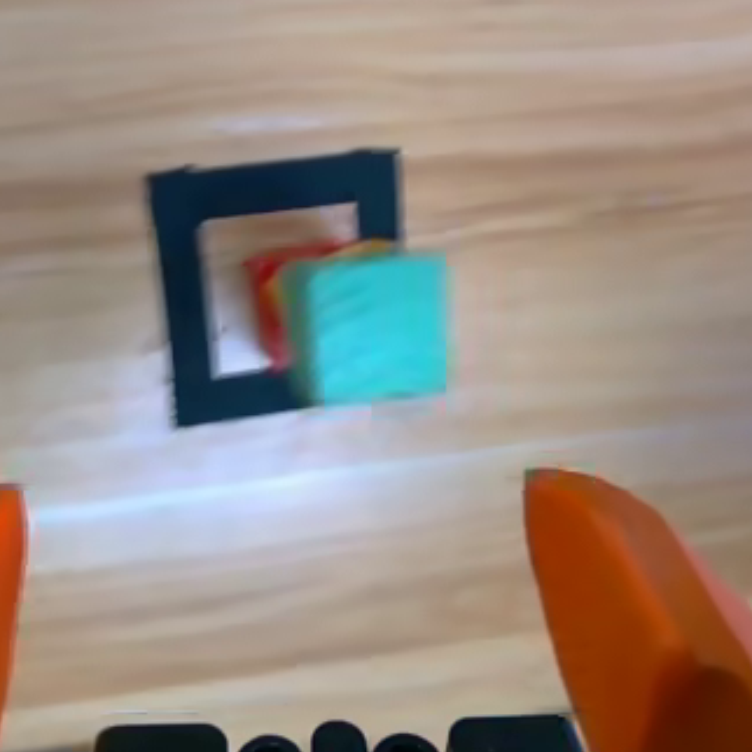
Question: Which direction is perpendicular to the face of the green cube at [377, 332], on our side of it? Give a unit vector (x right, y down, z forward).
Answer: x=0.25, y=0.19, z=-0.95

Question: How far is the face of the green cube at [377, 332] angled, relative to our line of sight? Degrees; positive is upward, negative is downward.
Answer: -9

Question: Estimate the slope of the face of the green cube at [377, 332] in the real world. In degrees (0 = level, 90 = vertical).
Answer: 2 degrees

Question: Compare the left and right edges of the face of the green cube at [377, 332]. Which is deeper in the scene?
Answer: Right

